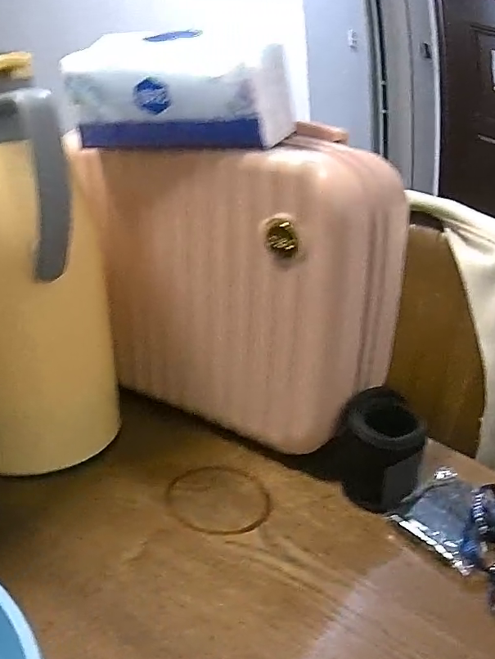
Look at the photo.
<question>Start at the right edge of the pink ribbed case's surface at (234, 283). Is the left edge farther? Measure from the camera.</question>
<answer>Yes</answer>
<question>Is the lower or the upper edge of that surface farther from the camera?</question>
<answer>The lower edge</answer>
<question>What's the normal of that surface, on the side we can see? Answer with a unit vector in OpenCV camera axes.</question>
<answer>(-0.50, 0.31, -0.81)</answer>
